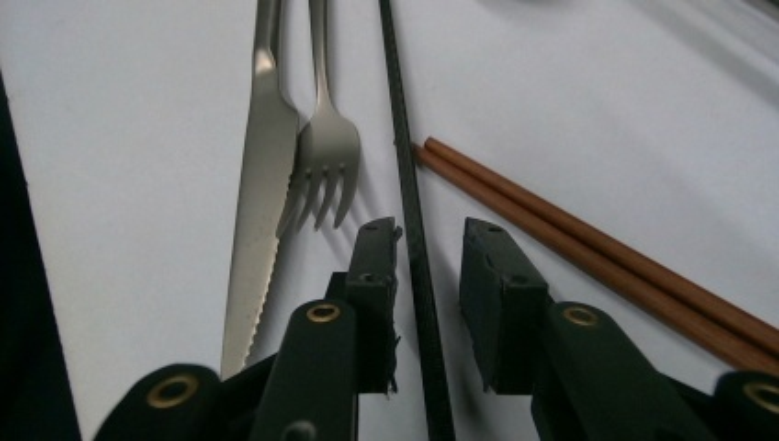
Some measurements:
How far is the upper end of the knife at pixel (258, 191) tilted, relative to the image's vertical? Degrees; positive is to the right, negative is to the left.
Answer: 5
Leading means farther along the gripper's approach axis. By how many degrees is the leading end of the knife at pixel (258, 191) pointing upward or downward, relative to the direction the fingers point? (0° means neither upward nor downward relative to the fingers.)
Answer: Upward by 46°.
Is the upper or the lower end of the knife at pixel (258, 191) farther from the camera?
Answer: The upper end.
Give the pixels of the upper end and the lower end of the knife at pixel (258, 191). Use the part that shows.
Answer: (277, 0) and (242, 377)
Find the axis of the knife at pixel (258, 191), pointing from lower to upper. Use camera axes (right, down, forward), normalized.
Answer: x=-0.06, y=-0.90, z=0.44
